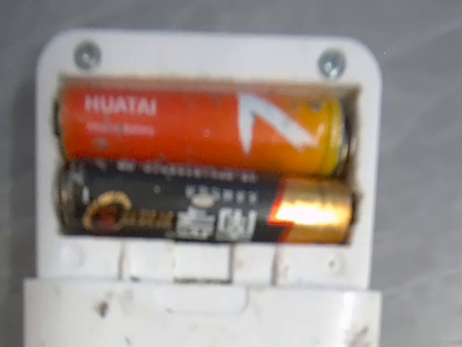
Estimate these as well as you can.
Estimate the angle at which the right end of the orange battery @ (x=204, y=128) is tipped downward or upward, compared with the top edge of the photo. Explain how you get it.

Ends: right (x=352, y=139); left (x=55, y=118)
Result: down by 4 deg

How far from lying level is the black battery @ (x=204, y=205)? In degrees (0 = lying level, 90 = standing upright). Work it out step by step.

Ends: right (x=353, y=215); left (x=56, y=194)
Axis, left to right (right, down, forward): x=0.99, y=0.08, z=0.07
Up: x=0.03, y=-0.33, z=-0.94
Result: 3 deg

